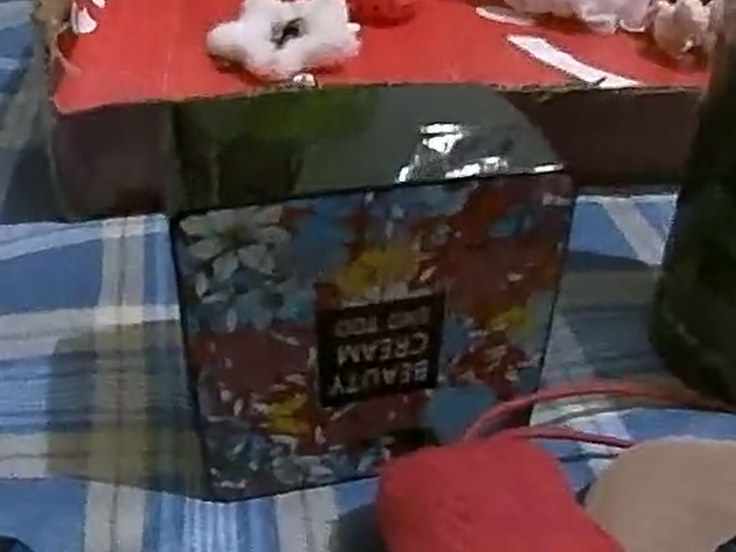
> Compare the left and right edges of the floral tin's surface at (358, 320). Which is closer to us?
left
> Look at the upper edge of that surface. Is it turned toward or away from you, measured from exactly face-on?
toward
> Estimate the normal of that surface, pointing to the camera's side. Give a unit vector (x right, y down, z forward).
(0.27, 0.55, -0.79)
